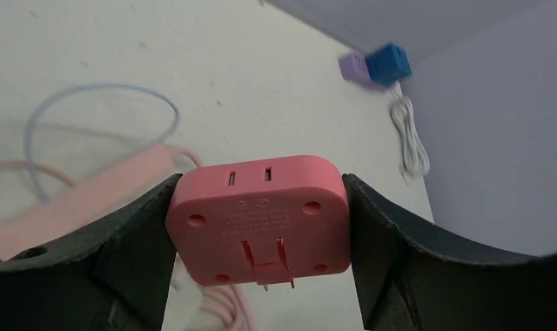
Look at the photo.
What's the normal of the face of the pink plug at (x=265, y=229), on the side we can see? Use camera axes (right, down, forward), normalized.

(0.00, 0.64, -0.77)

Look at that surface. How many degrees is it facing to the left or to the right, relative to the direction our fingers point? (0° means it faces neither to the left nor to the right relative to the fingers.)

0°.

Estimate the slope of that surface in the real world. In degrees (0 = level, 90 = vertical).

68°.

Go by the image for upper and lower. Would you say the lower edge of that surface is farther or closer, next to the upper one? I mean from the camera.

Farther.

